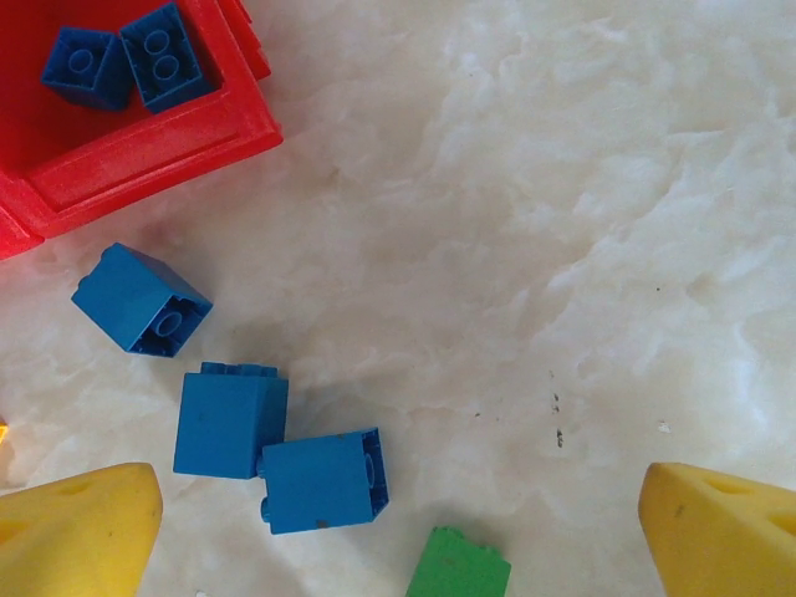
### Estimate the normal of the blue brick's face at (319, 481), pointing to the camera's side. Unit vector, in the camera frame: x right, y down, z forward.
x=-0.16, y=-0.20, z=-0.97

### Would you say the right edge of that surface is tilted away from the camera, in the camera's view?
No.

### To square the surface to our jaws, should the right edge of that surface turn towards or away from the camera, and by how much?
Turn it 9° away from the camera.

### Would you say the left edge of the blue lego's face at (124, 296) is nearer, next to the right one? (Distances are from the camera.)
No.

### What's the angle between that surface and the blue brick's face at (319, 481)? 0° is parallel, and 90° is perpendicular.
0°.

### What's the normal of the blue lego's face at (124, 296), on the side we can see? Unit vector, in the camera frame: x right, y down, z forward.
x=-0.16, y=-0.20, z=-0.97

